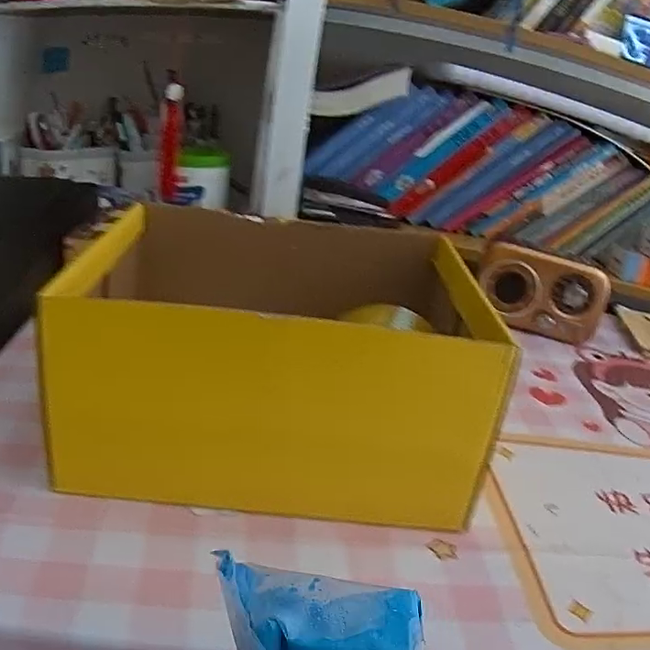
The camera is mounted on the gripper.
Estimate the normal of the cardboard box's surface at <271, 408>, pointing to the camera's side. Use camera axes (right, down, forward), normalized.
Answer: [0.01, 0.39, -0.92]
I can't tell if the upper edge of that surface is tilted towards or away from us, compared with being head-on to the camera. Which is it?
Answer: Towards.
